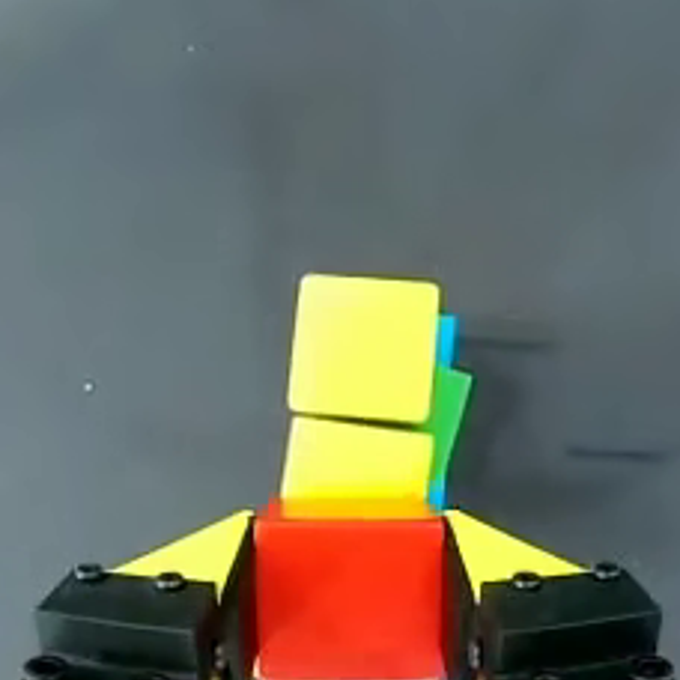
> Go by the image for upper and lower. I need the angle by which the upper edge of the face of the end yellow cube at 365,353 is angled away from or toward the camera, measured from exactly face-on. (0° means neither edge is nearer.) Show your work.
Normal (right, down, forward): (-0.15, -0.15, -0.98)
Result: 7° away
